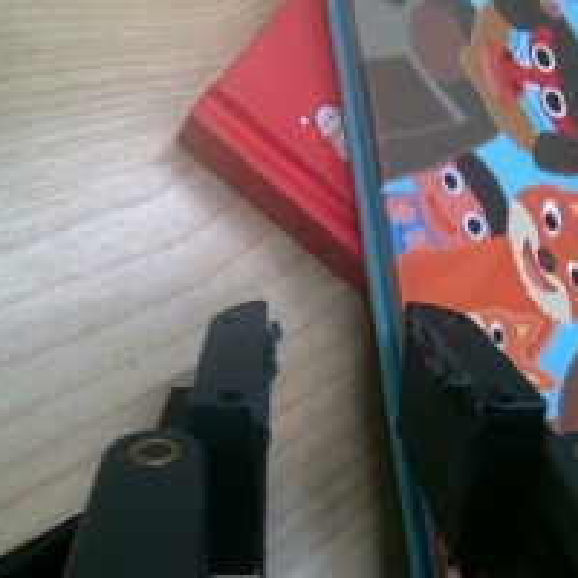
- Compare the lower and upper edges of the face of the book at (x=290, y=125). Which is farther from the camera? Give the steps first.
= Normal (right, down, forward): x=0.42, y=-0.25, z=-0.87
Result: Upper
